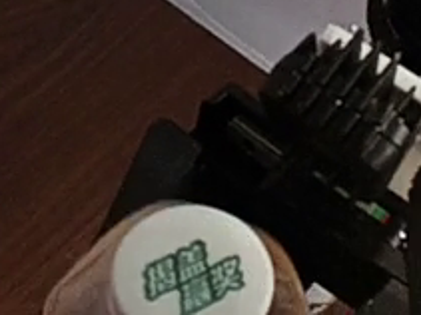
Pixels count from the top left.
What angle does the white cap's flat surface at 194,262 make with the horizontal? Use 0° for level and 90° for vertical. 22°
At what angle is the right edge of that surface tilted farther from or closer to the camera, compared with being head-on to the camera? farther by 6°
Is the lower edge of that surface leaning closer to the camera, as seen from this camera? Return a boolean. true
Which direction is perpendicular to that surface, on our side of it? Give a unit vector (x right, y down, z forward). [0.11, -0.44, -0.89]
